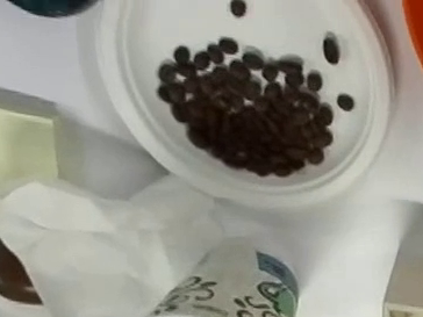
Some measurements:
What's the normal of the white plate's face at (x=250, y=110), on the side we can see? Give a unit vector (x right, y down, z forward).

[-0.29, 0.37, -0.88]

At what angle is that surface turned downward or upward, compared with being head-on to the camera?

20 deg downward

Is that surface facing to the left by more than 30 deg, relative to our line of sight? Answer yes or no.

no

